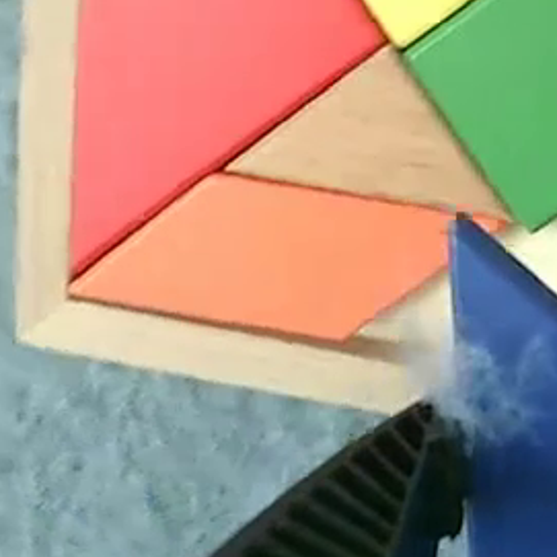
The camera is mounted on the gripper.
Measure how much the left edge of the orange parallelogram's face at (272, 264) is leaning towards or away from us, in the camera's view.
away from us by 23 degrees
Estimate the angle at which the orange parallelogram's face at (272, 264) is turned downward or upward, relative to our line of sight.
downward by 25 degrees
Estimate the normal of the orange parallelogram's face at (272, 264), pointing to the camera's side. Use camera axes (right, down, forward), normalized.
(-0.35, 0.41, -0.84)
